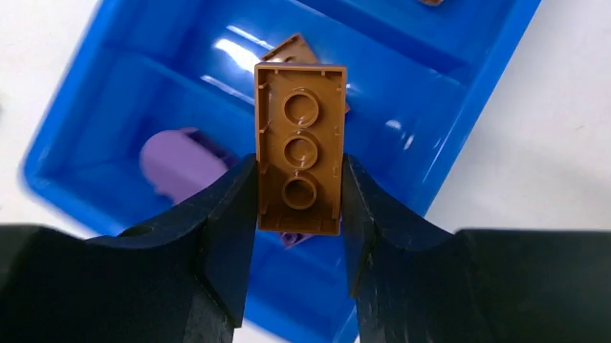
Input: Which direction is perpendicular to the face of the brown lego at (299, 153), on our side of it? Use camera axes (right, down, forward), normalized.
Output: (-0.11, 0.34, -0.93)
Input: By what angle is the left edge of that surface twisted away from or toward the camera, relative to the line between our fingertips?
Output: 4° away from the camera
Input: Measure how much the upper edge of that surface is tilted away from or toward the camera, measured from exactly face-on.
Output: 18° toward the camera
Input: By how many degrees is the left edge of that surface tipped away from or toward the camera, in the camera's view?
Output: 7° away from the camera
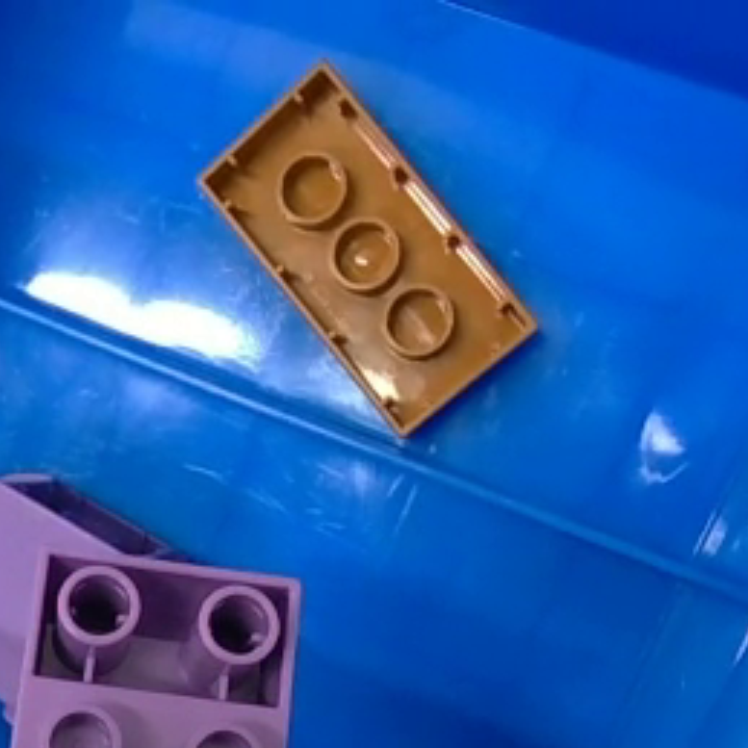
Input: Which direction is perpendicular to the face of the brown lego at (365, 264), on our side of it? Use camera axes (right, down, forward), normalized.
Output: (-0.12, -0.05, -0.99)
